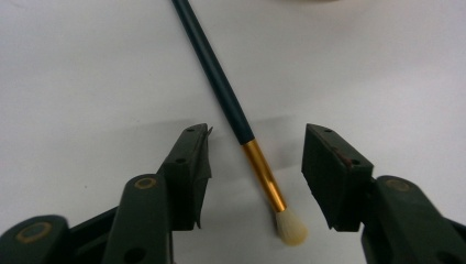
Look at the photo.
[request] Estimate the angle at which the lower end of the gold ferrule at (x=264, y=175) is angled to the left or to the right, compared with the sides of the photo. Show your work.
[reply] Ends: lower (x=282, y=210); upper (x=247, y=142)
Result: To the right by 27 degrees.
